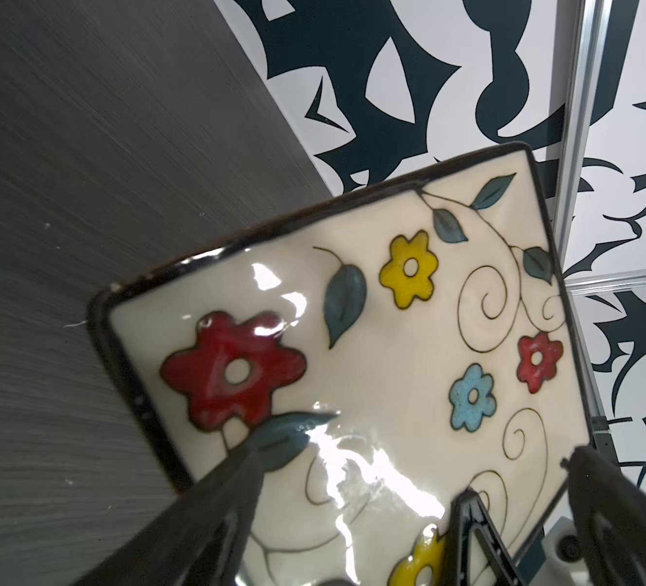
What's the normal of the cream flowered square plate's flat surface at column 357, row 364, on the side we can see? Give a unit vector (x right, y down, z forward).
[0.32, 0.06, -0.94]

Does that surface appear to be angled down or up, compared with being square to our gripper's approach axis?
Up.

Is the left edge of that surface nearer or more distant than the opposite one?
Nearer.

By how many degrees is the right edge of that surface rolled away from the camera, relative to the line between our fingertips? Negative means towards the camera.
33

